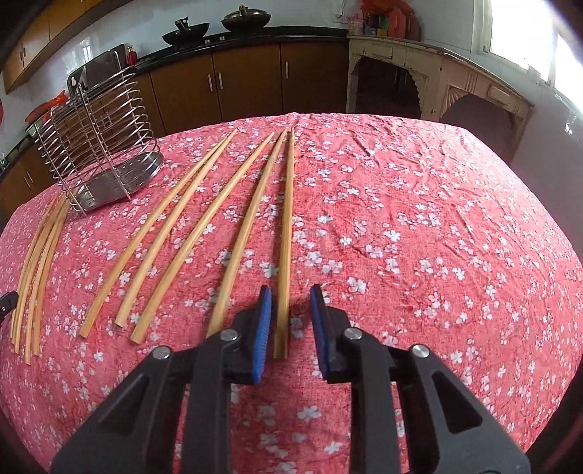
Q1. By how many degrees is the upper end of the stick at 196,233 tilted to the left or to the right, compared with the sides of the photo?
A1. right by 34 deg

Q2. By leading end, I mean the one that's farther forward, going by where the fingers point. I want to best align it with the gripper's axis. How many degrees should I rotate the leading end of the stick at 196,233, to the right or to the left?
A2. turn it left by 20 deg

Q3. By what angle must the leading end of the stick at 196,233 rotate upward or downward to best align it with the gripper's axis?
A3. turn it down by 36 deg

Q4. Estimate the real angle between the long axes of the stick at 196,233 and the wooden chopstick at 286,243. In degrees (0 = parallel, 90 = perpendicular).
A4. 15 deg

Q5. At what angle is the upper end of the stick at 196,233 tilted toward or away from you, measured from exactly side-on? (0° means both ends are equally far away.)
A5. away by 38 deg

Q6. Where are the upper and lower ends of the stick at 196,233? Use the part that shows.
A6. 273,133 and 134,342

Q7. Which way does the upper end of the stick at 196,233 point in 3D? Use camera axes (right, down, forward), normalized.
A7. [0.28, -0.74, 0.61]

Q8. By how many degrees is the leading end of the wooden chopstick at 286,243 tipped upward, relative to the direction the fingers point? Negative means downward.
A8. 37

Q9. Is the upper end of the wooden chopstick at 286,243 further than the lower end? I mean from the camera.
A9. yes

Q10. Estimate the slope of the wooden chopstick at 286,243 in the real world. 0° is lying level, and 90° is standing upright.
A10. 0 deg

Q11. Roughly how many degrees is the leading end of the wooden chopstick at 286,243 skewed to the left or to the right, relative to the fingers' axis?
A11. right by 2 deg

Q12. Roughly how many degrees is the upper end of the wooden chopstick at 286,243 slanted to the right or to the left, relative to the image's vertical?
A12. right by 3 deg

